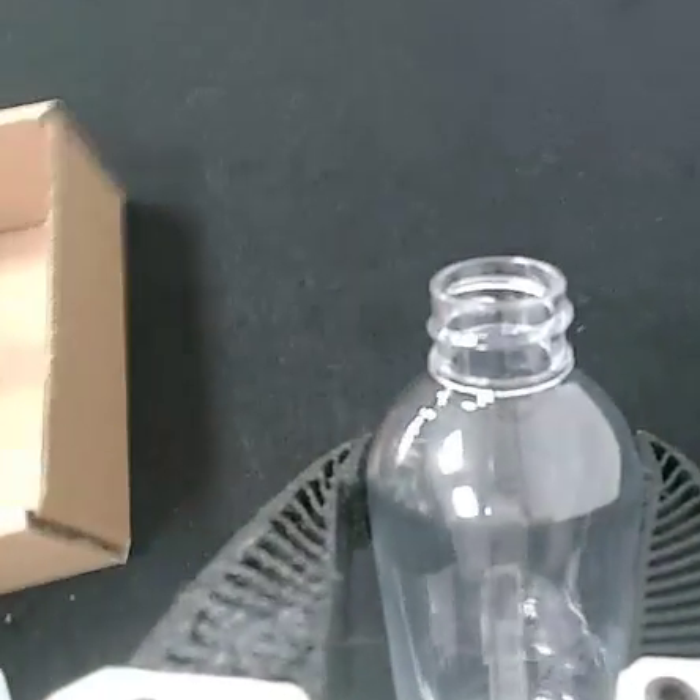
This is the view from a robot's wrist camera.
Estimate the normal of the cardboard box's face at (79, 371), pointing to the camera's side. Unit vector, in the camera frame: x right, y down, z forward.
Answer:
x=0.96, y=-0.23, z=-0.13
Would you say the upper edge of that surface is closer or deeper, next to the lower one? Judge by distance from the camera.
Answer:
Deeper.
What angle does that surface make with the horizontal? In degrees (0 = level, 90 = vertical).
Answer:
86°.
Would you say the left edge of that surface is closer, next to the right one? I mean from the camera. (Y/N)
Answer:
Y
